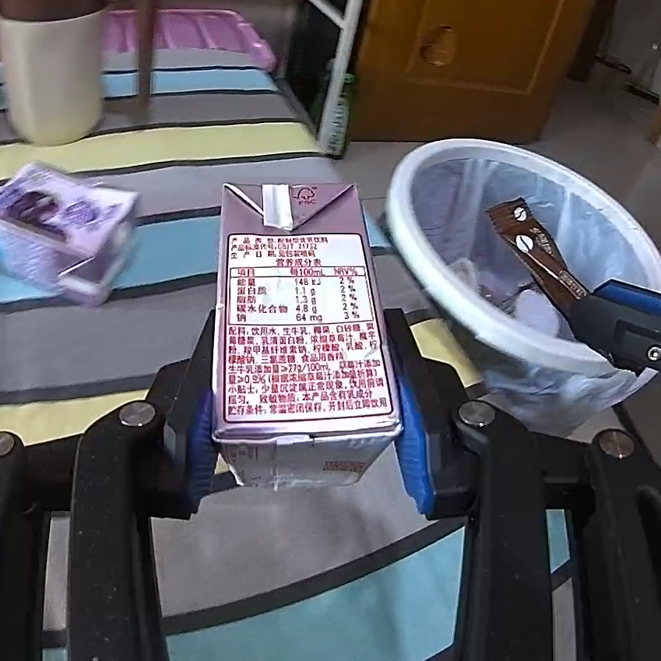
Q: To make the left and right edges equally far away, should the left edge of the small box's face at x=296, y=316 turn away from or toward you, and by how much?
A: turn it away from me by 4°
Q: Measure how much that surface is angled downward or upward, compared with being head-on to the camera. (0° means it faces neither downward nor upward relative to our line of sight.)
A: up by 30°
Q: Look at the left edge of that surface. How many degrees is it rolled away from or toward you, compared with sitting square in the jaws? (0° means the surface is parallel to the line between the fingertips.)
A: toward by 4°
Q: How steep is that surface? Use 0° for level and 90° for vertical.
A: 11°
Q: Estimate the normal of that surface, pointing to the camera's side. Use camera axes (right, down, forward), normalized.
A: (0.12, -0.47, -0.87)
